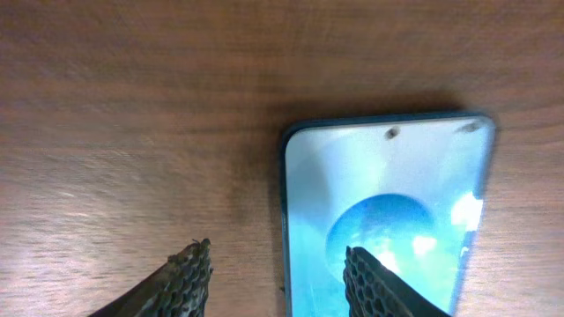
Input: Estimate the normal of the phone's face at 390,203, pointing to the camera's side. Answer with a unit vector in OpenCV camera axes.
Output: (0.10, 0.35, -0.93)
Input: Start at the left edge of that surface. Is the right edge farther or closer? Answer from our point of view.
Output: Farther.
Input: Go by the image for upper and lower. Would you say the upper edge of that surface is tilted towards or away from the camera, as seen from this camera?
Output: Towards.
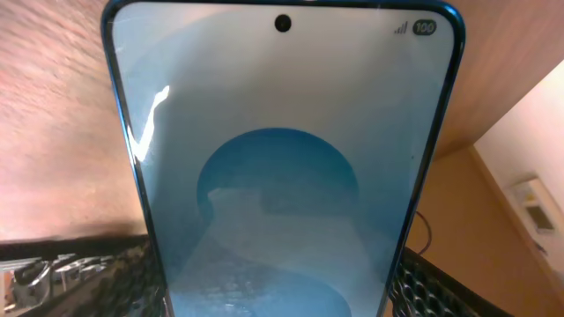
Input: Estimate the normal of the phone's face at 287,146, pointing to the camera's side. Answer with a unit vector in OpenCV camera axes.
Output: (-0.02, 0.44, -0.90)
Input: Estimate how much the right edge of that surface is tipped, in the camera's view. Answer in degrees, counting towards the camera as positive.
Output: 0
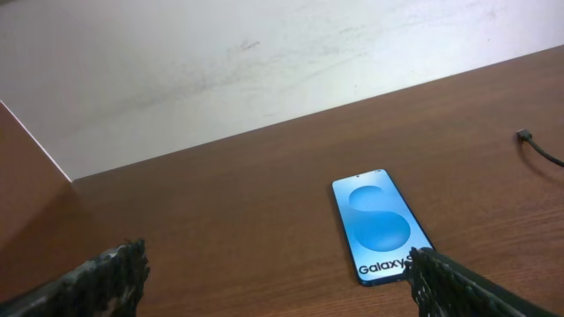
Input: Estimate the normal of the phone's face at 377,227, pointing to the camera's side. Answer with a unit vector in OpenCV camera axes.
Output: (-0.29, -0.82, -0.49)
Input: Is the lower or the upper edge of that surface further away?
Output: Upper.
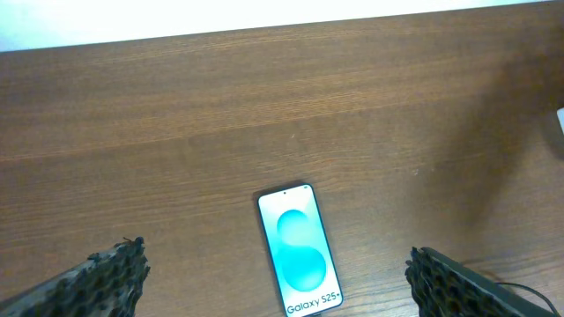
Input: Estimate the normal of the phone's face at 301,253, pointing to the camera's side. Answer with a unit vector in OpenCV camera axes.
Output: (0.10, -0.17, -0.98)
